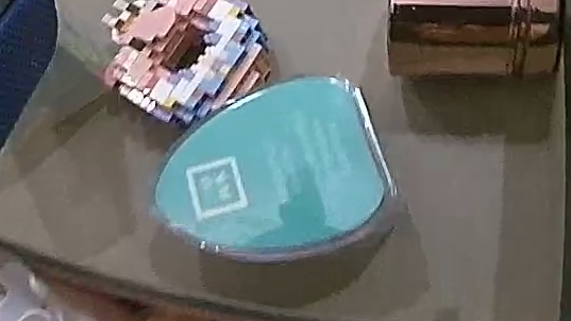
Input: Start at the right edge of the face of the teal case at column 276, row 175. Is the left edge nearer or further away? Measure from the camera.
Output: further away
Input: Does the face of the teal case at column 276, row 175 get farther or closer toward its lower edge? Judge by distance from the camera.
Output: closer
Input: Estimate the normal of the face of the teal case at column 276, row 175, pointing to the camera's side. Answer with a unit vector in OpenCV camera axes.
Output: [-0.30, -0.21, -0.93]
